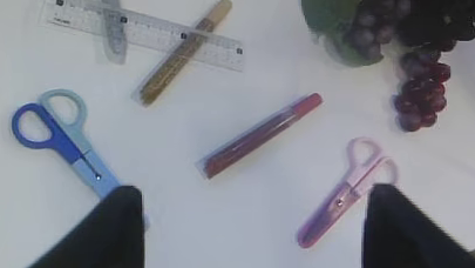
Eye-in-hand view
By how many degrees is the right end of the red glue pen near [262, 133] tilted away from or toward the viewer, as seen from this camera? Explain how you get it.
Ends: right [320, 96]; left [203, 171]
Axis, left to right (right, down, forward): [0.75, -0.46, 0.48]
Result: 31 deg away
